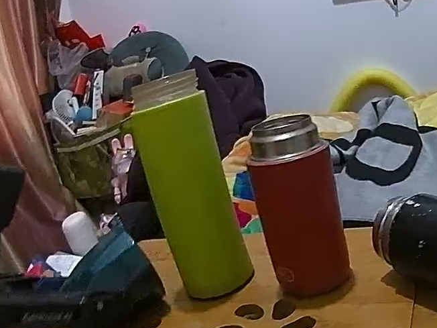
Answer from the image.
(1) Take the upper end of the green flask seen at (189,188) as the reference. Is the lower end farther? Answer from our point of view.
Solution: yes
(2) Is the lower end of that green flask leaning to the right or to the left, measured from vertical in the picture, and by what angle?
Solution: 16° right
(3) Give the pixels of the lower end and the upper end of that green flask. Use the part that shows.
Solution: (226,296) and (162,78)
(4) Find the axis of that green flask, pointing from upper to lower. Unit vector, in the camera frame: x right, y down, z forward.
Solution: [0.26, 0.94, 0.21]
